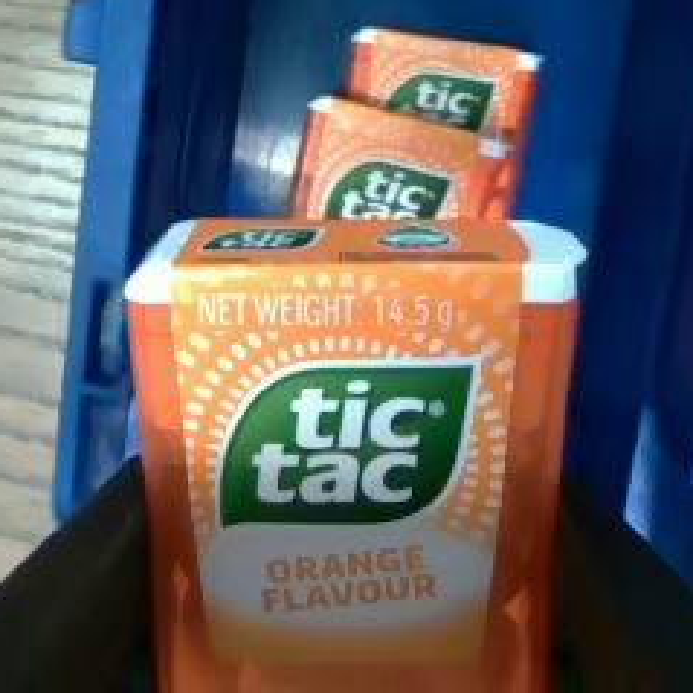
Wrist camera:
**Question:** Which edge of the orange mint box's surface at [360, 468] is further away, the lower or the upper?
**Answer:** Lower.

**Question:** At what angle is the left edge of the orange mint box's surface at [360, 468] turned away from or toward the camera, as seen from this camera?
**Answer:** 0°.

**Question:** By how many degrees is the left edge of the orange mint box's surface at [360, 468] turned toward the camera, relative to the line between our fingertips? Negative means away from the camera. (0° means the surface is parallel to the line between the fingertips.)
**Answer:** 3

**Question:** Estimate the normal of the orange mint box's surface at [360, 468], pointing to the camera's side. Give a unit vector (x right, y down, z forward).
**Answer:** (-0.01, 0.30, -0.95)

